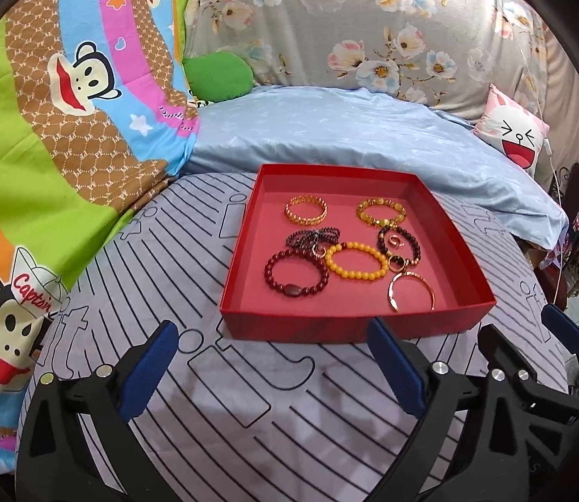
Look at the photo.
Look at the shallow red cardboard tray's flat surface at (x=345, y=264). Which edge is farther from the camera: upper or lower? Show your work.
Normal (right, down, forward): [0.01, -0.70, -0.71]
Result: the upper edge
